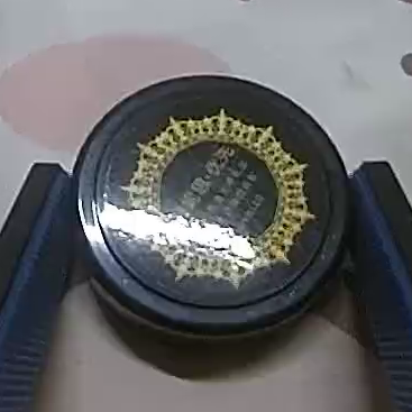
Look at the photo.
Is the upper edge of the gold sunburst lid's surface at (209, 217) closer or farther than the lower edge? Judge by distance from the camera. farther
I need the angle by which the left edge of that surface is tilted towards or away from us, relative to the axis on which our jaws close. towards by 3 deg
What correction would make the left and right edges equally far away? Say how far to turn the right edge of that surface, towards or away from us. turn it towards us by 4 deg
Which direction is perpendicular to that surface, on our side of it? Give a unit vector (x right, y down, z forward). (0.06, -0.33, -0.94)
